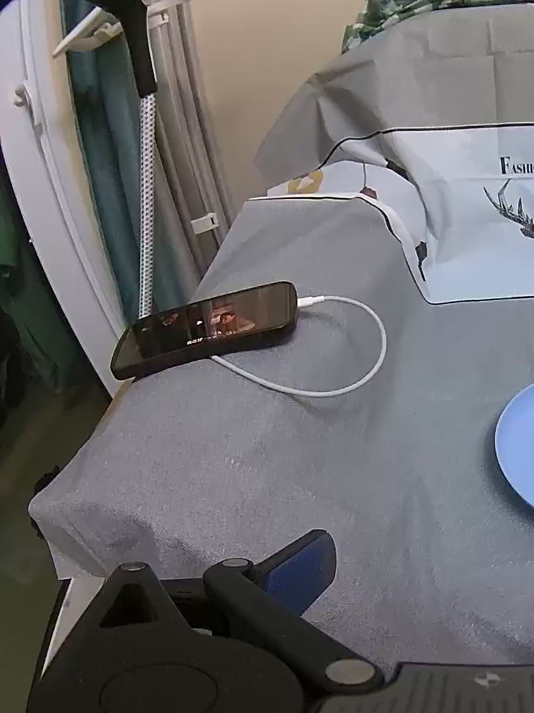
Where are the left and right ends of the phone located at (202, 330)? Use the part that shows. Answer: (109, 361) and (299, 304)
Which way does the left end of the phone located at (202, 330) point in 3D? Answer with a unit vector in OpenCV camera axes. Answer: (-0.97, 0.24, 0.10)
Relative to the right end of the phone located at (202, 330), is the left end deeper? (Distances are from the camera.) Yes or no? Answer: Yes.
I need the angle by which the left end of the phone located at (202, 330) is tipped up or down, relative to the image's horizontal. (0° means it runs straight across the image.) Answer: 17 deg down.
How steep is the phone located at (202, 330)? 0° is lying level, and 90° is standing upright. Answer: 6 deg.
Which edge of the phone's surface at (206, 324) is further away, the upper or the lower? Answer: Upper.
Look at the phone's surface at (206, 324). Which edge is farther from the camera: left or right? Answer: Left.
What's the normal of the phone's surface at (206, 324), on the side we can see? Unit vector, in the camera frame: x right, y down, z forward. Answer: (-0.25, -0.78, -0.57)
